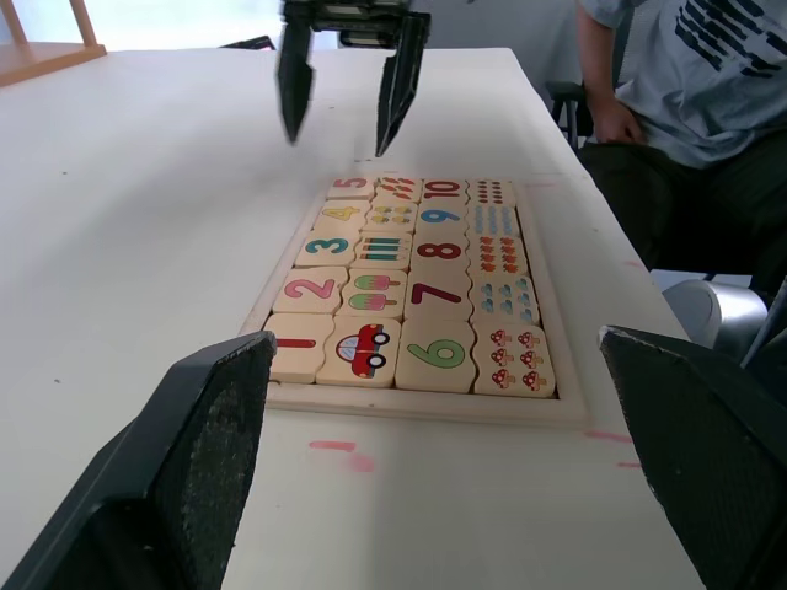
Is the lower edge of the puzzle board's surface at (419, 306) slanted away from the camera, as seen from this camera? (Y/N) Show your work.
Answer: Normal (right, down, forward): x=-0.01, y=-0.81, z=-0.59
Result: N
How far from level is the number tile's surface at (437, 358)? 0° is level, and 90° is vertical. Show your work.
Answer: Normal (right, down, forward): x=0.00, y=-0.79, z=-0.61
Up: x=-0.01, y=-0.81, z=-0.59
Result: 1 degree
